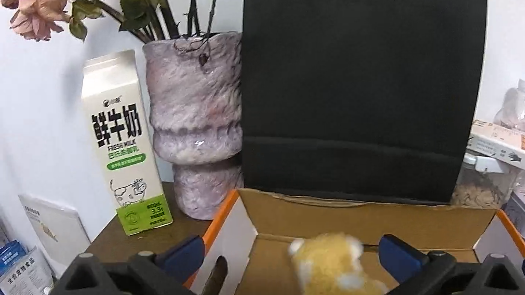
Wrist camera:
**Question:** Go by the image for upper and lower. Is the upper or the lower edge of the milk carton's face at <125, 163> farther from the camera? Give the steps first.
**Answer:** Normal (right, down, forward): x=0.43, y=0.34, z=-0.84
Result: Lower.

